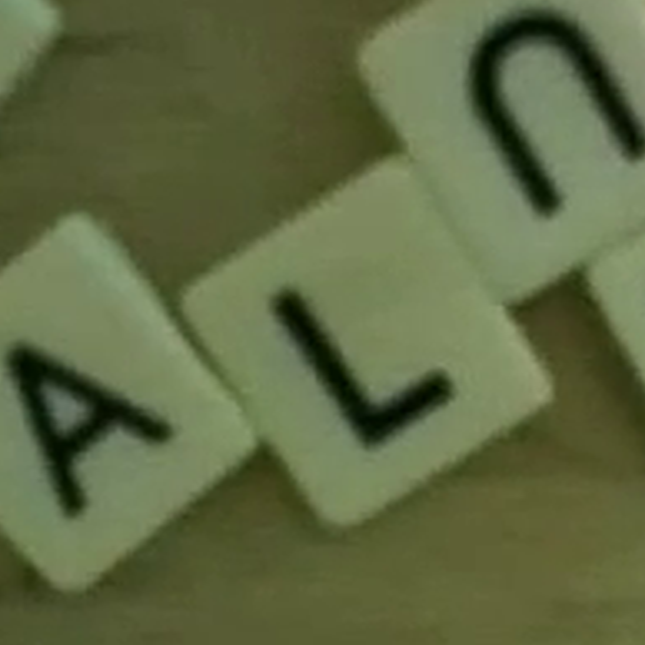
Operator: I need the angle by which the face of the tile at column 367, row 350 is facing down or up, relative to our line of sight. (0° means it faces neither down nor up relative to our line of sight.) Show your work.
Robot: Normal (right, down, forward): [-0.16, 0.10, -0.98]
Result: 7 deg down.
